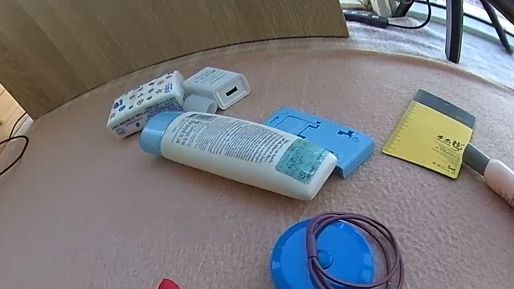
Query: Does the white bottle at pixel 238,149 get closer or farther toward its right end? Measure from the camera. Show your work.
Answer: Ends: right 330,183; left 141,128
Axis, left to right (right, down, forward): (0.82, 0.23, -0.53)
Result: Closer
